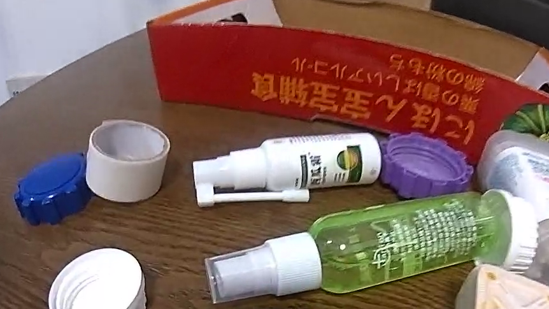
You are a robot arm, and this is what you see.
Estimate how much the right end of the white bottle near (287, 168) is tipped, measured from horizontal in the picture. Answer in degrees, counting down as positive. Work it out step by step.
Ends: right (381, 154); left (195, 188)
Result: -10

